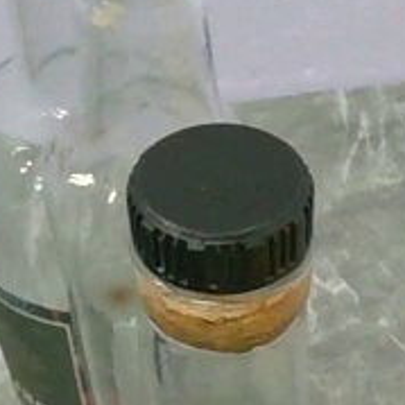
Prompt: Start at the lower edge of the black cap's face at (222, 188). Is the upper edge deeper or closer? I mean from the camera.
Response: deeper

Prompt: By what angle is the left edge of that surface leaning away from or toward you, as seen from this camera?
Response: toward by 1 degree

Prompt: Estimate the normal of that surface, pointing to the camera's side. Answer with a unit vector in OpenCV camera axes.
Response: x=0.00, y=-0.70, z=-0.71

